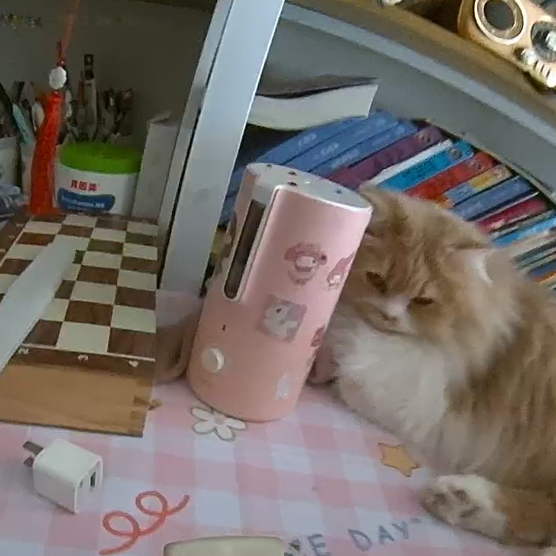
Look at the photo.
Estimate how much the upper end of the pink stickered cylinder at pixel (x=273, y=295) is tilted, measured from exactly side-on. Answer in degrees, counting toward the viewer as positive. 23
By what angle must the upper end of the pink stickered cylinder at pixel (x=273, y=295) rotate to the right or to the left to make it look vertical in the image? turn it 21 degrees to the left
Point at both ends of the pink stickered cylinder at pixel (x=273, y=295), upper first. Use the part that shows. (x=319, y=176) and (x=227, y=416)
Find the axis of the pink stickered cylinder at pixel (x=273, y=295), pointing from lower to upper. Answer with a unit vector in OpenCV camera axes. (0.33, -0.88, -0.34)
